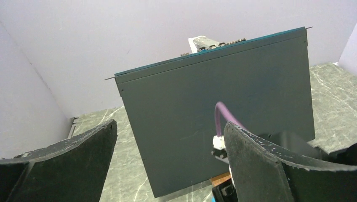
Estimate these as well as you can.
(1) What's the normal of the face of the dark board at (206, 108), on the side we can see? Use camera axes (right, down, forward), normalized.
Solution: x=0.20, y=0.17, z=-0.96
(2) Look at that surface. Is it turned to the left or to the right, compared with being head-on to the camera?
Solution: to the right
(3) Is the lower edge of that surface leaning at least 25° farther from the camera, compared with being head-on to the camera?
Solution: no
